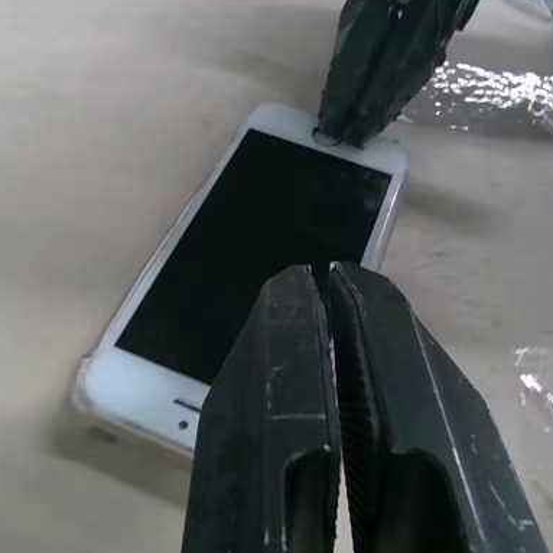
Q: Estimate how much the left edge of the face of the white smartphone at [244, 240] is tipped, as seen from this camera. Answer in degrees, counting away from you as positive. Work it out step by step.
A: Normal (right, down, forward): x=0.08, y=-0.57, z=-0.82
Result: -3
